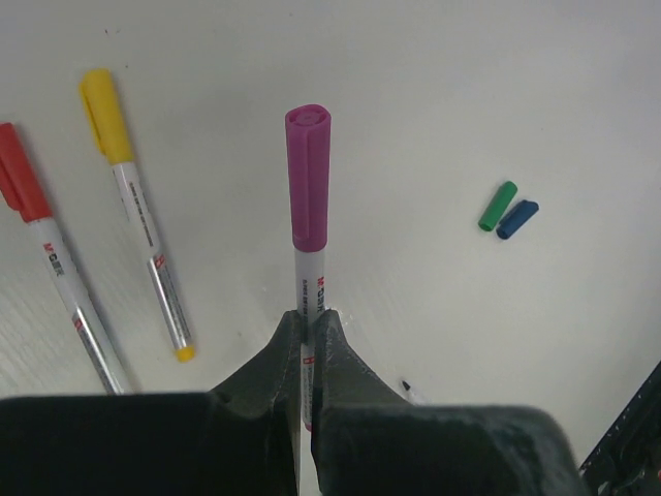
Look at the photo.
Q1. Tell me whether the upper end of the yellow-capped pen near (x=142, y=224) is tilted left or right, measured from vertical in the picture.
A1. Left

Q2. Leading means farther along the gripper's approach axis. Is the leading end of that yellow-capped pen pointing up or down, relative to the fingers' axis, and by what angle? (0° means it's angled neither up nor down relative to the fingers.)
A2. 52° up

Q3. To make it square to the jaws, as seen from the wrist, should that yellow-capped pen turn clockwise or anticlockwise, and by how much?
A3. Turn it 20° clockwise

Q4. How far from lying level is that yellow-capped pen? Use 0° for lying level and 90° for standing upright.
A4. 1°

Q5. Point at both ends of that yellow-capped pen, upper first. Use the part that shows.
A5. (x=88, y=70) and (x=190, y=359)

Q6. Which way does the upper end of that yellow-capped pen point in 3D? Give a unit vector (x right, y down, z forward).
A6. (-0.27, -0.95, -0.15)

